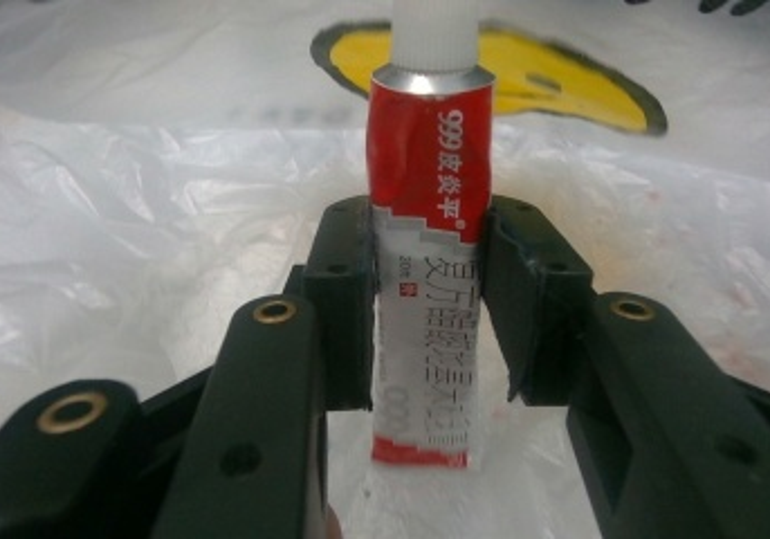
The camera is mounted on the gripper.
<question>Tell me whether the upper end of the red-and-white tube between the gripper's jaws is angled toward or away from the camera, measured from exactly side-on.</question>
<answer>toward</answer>
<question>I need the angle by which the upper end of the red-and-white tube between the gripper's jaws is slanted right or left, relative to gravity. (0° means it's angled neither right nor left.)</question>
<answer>3° left</answer>
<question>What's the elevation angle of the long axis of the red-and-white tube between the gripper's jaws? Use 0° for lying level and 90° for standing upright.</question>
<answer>62°</answer>
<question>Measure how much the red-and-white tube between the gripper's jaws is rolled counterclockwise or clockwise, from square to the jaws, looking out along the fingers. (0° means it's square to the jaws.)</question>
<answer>1° counterclockwise</answer>
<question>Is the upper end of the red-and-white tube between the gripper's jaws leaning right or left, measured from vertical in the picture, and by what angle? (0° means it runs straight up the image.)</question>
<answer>0°</answer>
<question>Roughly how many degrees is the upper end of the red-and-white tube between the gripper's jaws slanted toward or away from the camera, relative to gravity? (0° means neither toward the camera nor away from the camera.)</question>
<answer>28° away</answer>
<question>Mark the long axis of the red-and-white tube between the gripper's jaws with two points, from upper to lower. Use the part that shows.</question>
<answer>(428,0) and (426,465)</answer>
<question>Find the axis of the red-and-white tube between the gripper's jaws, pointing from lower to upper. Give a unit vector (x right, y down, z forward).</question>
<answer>[-0.03, -0.91, -0.41]</answer>
